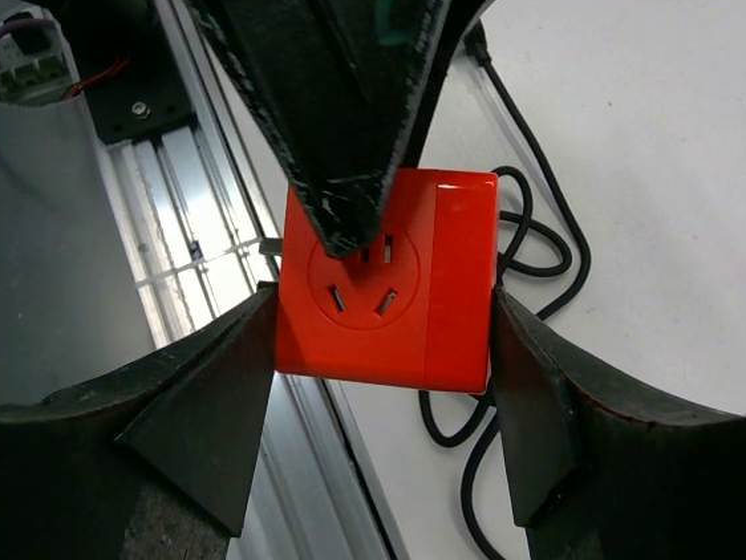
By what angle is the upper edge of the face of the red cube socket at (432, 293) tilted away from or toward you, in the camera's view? 3° toward me.
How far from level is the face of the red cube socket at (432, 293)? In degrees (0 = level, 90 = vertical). 17°.
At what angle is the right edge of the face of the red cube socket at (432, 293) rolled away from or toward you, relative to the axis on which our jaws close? 5° toward me.
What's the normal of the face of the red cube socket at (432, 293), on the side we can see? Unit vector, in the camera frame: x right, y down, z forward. (-0.16, 0.02, -0.99)
